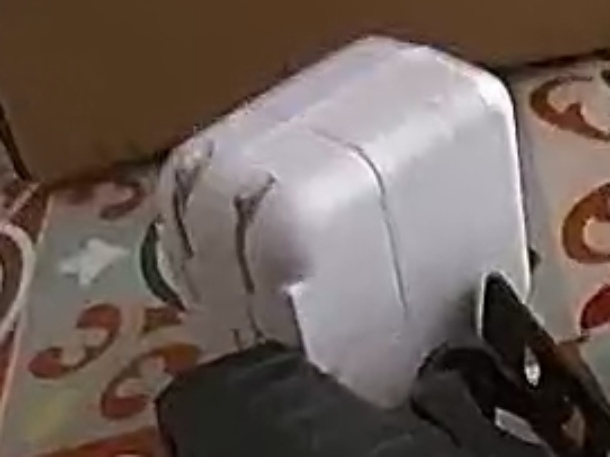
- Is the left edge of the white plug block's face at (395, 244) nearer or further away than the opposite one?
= Nearer
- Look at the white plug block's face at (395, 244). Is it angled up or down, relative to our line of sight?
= Down
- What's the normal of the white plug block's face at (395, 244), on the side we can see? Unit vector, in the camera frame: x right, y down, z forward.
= [0.64, 0.28, -0.71]
